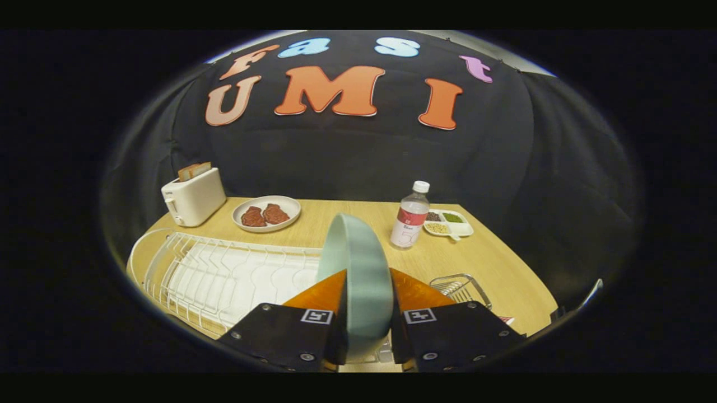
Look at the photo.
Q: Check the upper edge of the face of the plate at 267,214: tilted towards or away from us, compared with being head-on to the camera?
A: Away.
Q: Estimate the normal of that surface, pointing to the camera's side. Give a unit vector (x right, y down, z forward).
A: [0.12, -0.89, -0.45]
